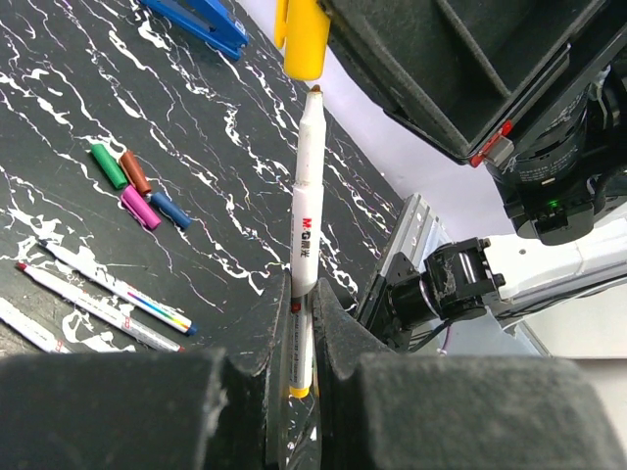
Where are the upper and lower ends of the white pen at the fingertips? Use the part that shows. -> (x=315, y=85) and (x=296, y=397)
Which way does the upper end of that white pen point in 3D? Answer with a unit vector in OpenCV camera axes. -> [0.06, -0.92, -0.39]
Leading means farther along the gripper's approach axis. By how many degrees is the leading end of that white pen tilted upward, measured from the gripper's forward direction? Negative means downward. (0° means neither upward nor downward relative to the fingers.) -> 64
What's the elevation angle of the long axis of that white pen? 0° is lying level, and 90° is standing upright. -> 43 degrees
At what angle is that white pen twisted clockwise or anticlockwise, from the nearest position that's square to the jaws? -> 4 degrees clockwise
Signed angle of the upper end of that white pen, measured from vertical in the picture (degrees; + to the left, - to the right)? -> -3
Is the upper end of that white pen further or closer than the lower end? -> closer
